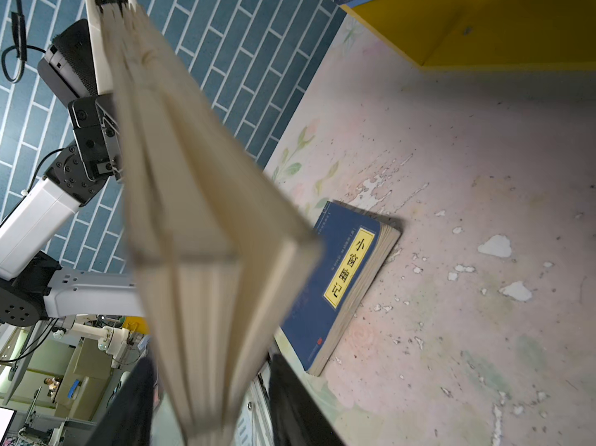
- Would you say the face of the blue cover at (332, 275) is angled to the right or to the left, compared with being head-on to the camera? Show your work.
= Normal (right, down, forward): x=-0.79, y=-0.37, z=-0.48
Result: Left
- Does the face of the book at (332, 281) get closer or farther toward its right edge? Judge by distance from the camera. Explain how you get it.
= Normal (right, down, forward): x=-0.79, y=-0.37, z=-0.48
Result: Closer
